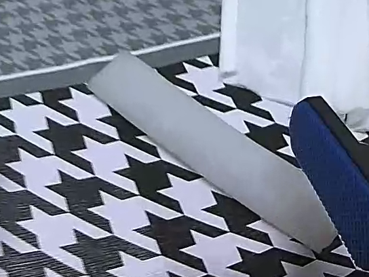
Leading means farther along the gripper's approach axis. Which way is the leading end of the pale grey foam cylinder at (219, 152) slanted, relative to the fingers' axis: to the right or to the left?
left
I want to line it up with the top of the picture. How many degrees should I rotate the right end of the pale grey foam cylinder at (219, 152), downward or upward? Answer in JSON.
{"turn": "up", "degrees": 36}
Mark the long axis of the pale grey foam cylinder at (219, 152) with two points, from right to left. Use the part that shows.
(337, 233) and (103, 64)
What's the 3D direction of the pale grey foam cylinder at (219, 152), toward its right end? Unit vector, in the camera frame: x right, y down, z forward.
(0.78, 0.60, -0.17)
